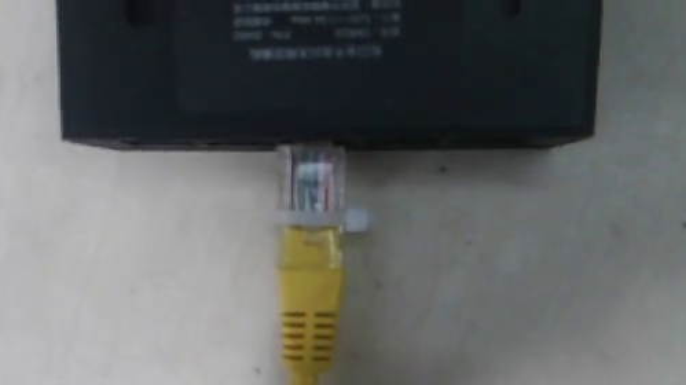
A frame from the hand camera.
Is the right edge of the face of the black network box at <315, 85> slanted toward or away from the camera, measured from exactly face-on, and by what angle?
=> toward the camera by 5°
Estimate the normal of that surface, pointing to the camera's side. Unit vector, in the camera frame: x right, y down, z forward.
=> x=-0.05, y=0.06, z=-1.00
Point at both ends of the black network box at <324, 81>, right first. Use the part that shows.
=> <599, 84> and <56, 75>
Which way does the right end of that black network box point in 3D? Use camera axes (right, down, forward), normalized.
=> x=1.00, y=0.04, z=-0.04
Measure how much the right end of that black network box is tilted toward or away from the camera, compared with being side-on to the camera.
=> toward the camera by 5°
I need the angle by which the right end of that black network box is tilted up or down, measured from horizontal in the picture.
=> down by 1°
